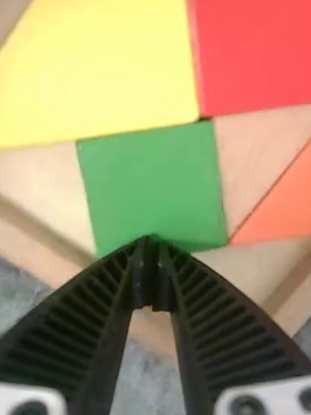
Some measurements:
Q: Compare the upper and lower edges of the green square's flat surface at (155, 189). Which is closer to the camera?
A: The upper edge
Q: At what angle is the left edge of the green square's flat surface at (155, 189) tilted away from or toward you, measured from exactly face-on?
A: Away from me by 3°
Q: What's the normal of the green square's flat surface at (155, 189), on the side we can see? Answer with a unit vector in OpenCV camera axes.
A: [-0.05, 0.31, -0.95]
